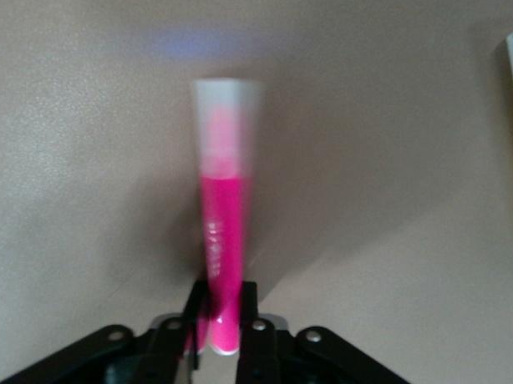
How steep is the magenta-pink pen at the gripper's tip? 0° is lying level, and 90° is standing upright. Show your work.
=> Ends: upper (226, 78); lower (224, 354)
Axis, lower to upper (right, down, forward): x=0.04, y=-0.96, z=-0.29
Up: x=0.15, y=0.40, z=-0.90
Result: 6°
